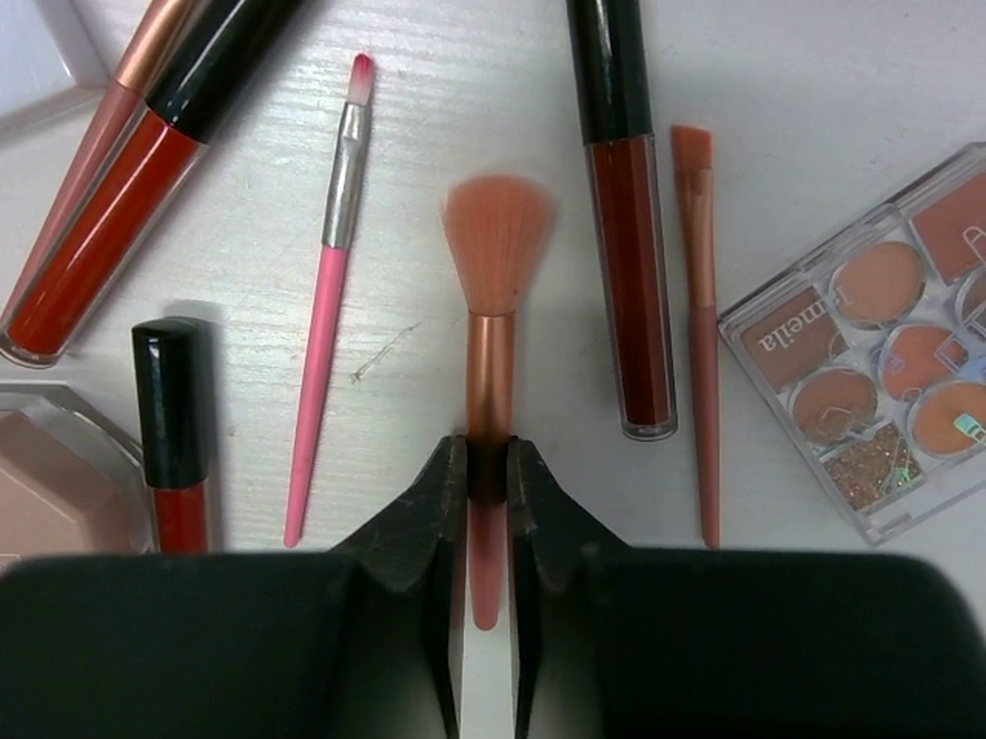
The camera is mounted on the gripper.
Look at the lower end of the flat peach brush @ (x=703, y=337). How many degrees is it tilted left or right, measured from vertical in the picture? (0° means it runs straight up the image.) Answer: Right by 3 degrees
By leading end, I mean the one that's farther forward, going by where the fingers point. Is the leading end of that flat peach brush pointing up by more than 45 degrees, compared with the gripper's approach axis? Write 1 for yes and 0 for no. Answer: 1
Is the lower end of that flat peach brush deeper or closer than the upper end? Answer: Deeper
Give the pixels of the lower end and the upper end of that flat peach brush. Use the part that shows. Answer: (x=713, y=547) and (x=691, y=123)
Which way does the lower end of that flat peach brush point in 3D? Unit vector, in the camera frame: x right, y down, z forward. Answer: (0.17, 0.92, 0.36)
